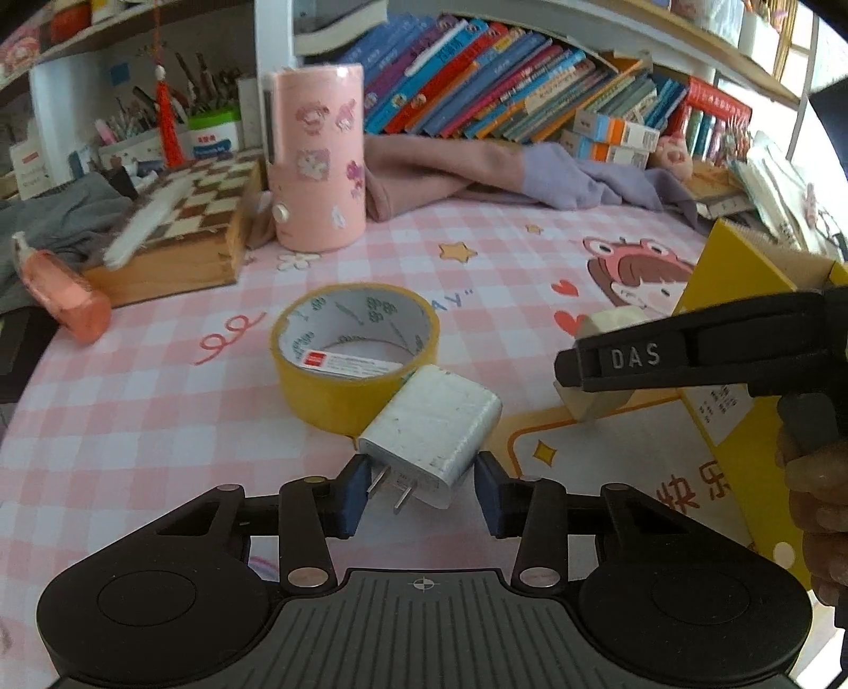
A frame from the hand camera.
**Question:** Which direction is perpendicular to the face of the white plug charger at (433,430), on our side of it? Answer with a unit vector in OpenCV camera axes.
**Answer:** [0.02, -0.74, -0.67]

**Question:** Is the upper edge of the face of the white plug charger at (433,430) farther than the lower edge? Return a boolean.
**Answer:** true

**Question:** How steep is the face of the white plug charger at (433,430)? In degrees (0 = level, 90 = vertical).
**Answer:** 3 degrees

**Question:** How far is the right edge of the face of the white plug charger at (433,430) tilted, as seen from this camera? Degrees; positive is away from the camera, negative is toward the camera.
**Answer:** 3

